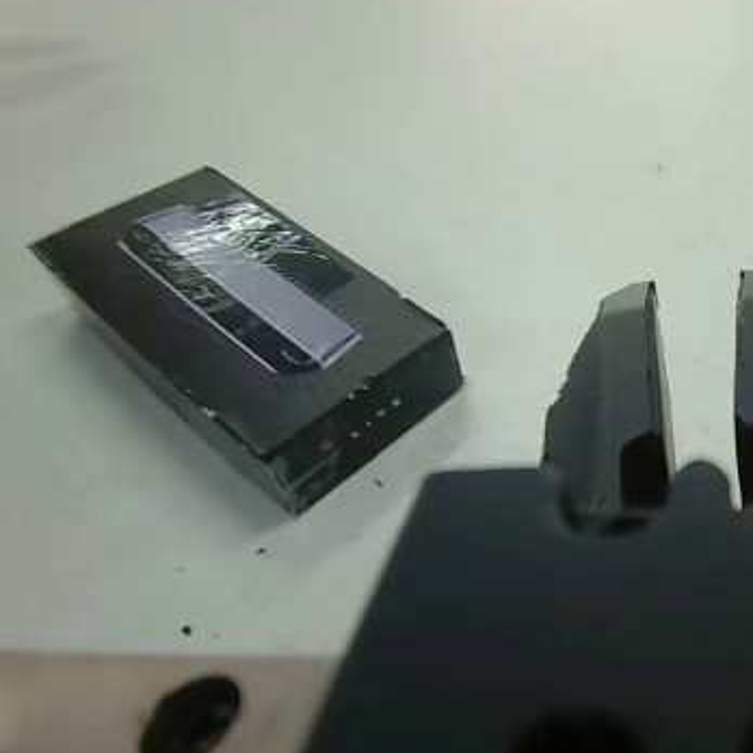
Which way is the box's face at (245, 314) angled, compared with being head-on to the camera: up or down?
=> up
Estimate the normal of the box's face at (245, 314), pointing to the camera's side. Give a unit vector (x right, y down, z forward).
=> (-0.23, -0.62, -0.74)
